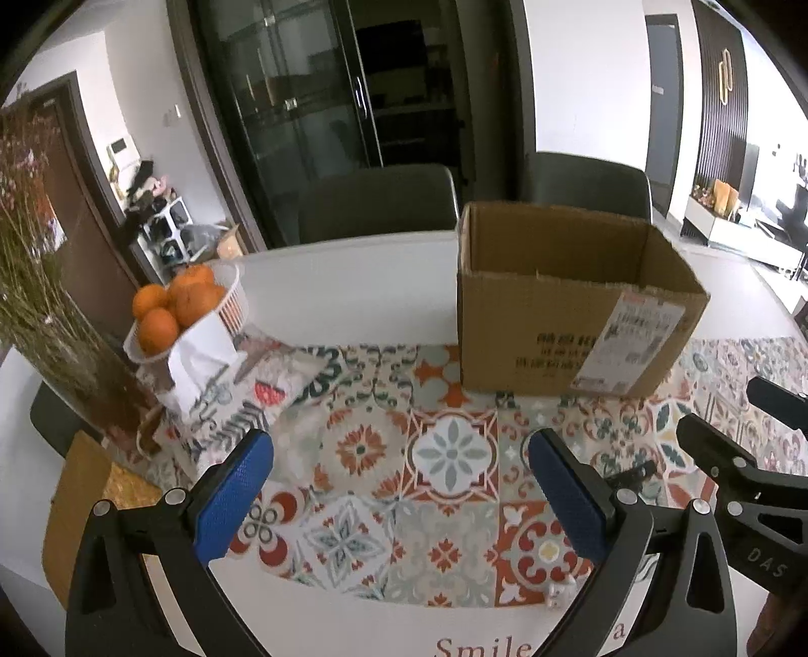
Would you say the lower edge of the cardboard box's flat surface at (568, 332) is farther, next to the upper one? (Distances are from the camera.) yes
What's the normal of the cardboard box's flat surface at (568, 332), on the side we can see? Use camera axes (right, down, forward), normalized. x=-0.21, y=0.71, z=-0.68
